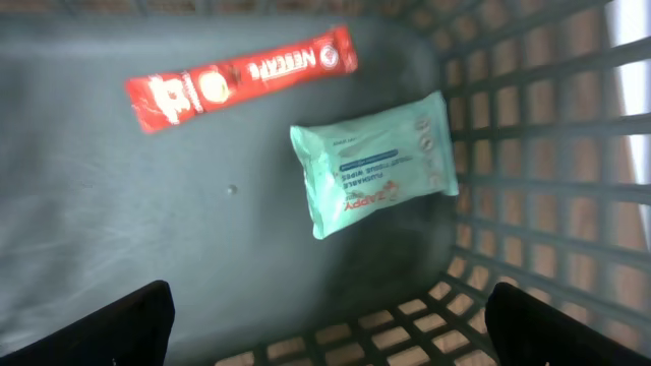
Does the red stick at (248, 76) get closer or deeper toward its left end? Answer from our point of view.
Closer.
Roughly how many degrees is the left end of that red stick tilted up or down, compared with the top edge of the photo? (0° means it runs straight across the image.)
16° down.
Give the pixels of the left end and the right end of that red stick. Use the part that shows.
(133, 111) and (354, 45)
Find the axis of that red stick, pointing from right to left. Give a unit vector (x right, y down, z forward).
[-0.90, 0.36, -0.24]
